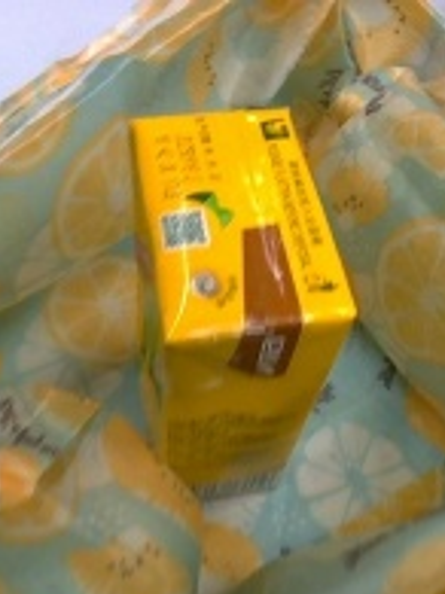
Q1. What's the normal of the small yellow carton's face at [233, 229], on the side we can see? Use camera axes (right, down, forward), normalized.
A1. [0.10, -0.56, -0.82]

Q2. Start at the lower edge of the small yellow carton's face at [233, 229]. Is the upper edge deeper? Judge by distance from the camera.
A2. yes

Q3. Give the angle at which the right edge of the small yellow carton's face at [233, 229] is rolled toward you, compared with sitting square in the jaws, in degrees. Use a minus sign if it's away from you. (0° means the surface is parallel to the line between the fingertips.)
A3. -3

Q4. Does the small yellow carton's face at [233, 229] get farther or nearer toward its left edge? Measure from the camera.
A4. nearer

